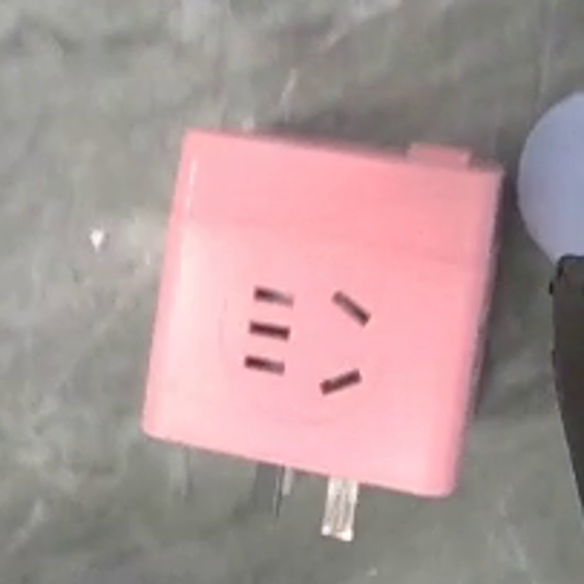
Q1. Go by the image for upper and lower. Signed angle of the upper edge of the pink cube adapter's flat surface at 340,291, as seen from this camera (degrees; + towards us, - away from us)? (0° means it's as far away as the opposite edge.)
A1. 6

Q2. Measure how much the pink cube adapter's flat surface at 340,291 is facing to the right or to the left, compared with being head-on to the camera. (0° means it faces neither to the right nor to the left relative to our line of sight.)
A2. 10° to the left

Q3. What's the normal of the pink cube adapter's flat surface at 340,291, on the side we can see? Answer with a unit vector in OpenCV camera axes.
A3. [-0.21, 0.11, -0.97]

